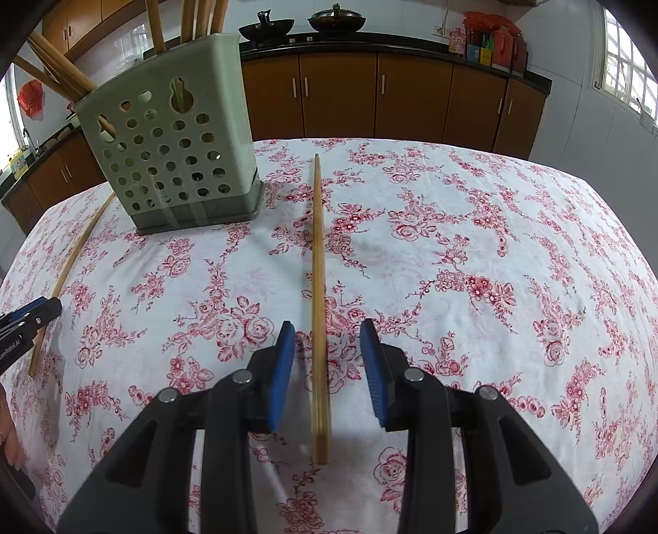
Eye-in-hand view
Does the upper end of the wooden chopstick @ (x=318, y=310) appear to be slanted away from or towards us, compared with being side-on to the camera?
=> Away.
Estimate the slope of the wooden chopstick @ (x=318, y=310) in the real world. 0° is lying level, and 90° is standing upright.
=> 0°.
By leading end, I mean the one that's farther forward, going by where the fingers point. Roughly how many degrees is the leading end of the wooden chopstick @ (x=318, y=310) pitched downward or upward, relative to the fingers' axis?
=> Up by 36°.
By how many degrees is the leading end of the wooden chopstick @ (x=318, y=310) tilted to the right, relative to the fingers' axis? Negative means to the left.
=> -2
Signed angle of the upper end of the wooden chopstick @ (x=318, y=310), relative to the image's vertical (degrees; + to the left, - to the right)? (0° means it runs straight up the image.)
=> 1
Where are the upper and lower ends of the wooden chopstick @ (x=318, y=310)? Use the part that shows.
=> (x=317, y=154) and (x=322, y=464)
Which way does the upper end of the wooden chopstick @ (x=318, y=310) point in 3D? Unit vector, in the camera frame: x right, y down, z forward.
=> x=-0.04, y=-0.77, z=0.64
